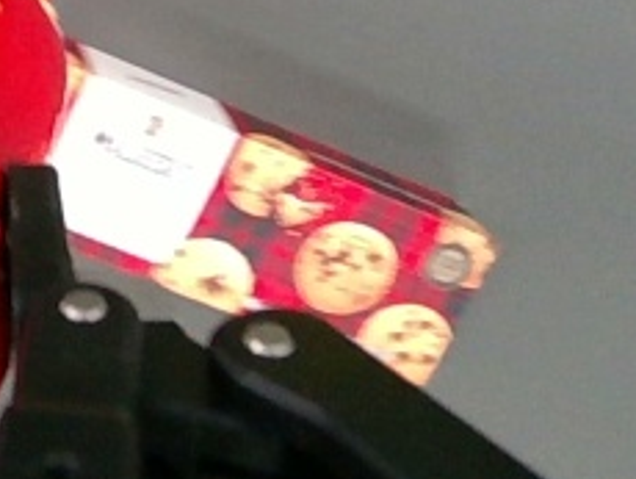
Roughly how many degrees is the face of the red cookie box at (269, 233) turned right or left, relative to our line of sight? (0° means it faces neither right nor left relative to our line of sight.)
right by 20°

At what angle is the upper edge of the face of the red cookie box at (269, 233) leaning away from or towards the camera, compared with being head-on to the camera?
towards by 30°

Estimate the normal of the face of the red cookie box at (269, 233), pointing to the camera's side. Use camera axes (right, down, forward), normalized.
x=0.33, y=0.47, z=-0.82

